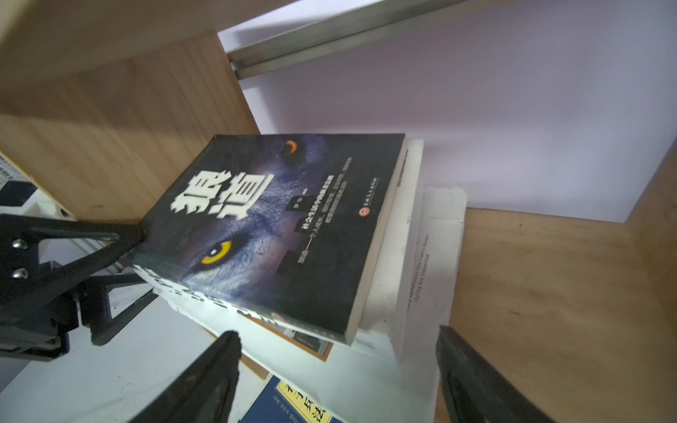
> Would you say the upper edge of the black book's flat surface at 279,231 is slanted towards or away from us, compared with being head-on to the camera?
Away from us
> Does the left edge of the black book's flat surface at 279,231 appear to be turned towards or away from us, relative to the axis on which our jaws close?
Away from us
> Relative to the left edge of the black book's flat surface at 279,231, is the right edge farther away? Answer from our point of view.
No
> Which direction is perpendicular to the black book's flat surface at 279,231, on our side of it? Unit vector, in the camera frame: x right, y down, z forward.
(-0.26, -0.61, -0.75)
